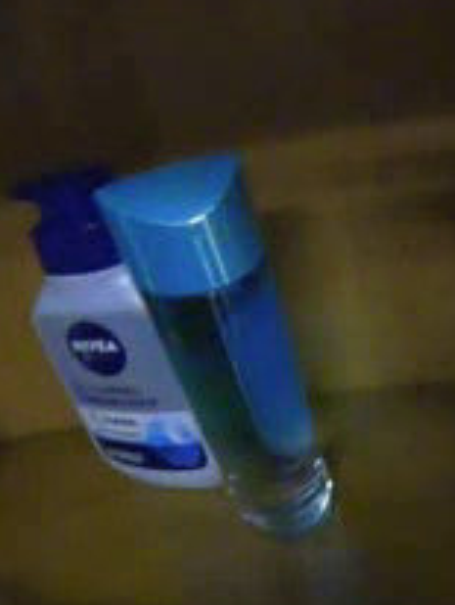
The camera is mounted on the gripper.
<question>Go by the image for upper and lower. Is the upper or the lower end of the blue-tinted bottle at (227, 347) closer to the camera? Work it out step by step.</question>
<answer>Ends: lower (303, 531); upper (161, 165)
Axis, upper to lower (right, down, forward): (0.28, 0.82, 0.50)
Result: Upper</answer>
